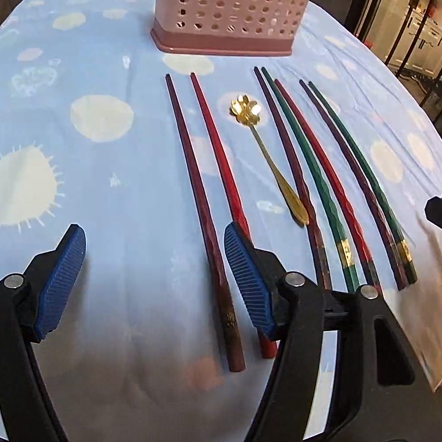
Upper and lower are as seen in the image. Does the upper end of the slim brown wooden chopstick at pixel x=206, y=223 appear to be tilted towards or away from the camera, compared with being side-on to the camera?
away
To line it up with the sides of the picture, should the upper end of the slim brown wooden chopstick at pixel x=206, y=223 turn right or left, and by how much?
turn it 13° right
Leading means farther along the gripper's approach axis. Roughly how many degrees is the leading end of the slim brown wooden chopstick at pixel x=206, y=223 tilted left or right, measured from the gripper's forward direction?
9° left
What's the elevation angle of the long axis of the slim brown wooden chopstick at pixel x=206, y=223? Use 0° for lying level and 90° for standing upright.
0°
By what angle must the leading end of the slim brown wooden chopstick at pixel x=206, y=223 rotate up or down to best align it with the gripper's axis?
turn it 37° down
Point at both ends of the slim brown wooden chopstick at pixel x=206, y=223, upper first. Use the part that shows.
x=166, y=74 and x=238, y=372
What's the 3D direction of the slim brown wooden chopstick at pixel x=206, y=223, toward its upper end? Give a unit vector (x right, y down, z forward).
[-0.25, -0.90, 0.35]
